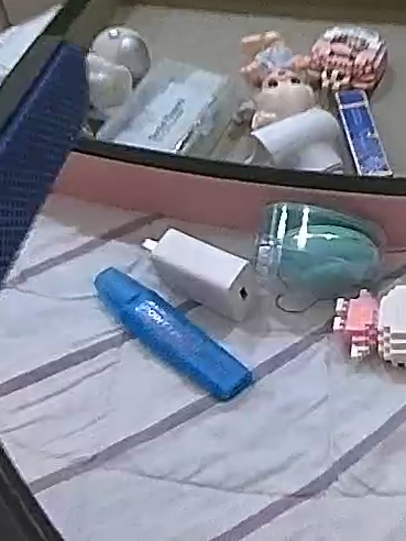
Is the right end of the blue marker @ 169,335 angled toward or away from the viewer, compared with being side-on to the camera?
Toward
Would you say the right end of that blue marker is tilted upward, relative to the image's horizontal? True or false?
False
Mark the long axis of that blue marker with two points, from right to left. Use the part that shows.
244,393 and 98,273
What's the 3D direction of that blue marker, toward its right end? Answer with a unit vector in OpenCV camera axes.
(0.70, 0.55, -0.46)
